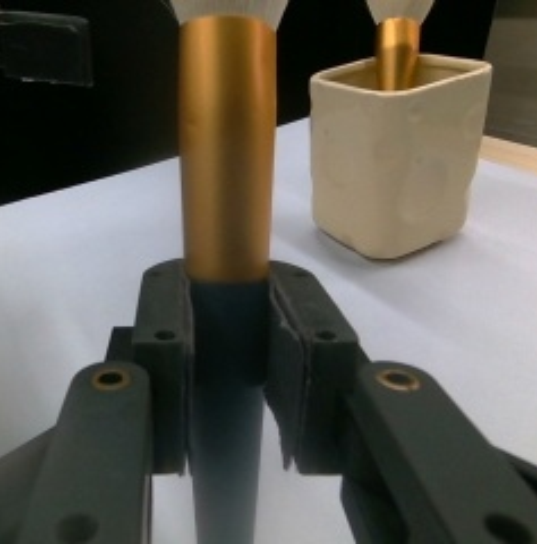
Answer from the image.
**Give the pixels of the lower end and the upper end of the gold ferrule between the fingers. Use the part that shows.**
(228, 282) and (228, 17)

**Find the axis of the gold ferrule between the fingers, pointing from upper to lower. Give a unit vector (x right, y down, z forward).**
[-0.02, 0.97, 0.26]

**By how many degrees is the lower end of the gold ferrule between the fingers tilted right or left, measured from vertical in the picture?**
0°

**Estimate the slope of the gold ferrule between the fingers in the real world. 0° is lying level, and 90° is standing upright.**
71°

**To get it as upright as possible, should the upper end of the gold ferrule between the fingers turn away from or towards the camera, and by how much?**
Turn it towards the camera by 17°

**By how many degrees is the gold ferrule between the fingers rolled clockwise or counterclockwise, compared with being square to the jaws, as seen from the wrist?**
Counterclockwise by 2°

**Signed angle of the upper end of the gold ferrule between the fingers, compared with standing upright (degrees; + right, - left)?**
7

